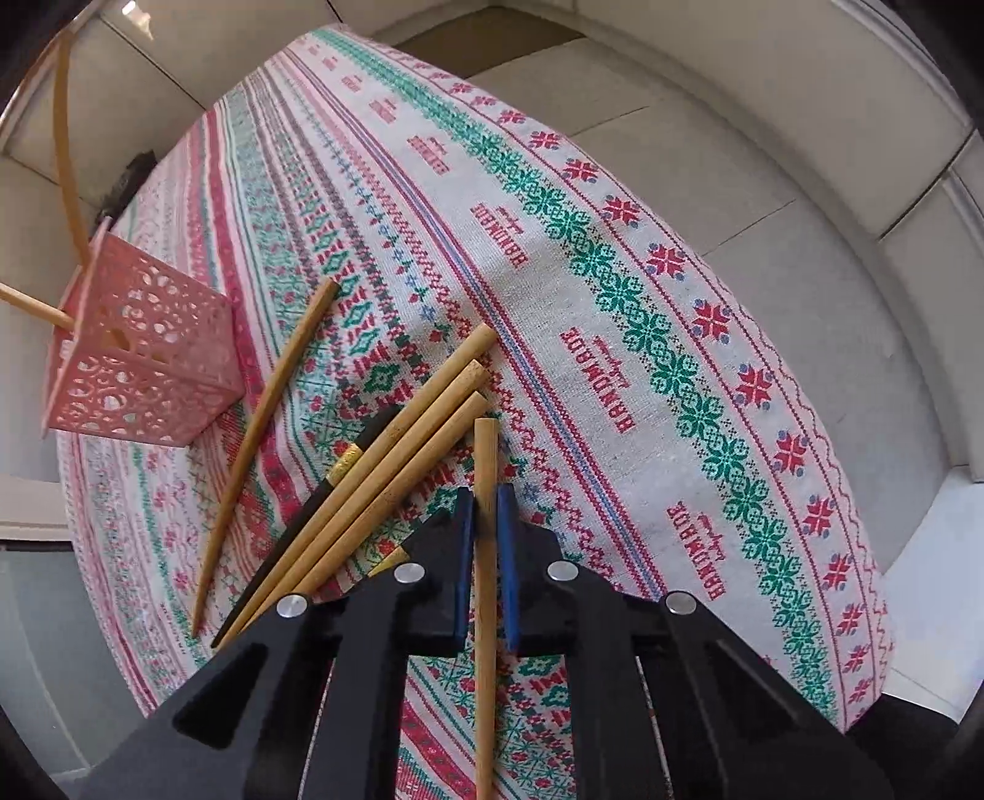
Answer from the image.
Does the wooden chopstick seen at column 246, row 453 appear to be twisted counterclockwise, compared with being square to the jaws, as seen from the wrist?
No
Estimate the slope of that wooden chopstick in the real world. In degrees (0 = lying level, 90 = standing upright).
0°
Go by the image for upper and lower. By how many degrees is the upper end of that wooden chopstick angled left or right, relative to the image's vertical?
Right by 22°
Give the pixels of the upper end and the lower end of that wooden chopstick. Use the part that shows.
column 334, row 281 and column 193, row 635
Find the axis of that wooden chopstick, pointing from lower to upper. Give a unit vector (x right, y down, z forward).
[0.50, -0.86, 0.04]
